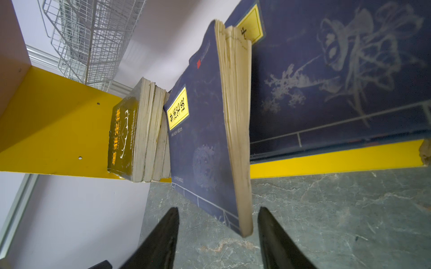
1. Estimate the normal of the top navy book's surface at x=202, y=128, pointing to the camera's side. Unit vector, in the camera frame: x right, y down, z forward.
[-0.88, 0.04, -0.48]
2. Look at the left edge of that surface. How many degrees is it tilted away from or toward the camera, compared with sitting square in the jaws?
Away by 61°.
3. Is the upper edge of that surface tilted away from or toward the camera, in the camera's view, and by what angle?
Toward by 3°.
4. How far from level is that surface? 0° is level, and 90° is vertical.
19°.
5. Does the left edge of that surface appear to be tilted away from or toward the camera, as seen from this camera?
Away.
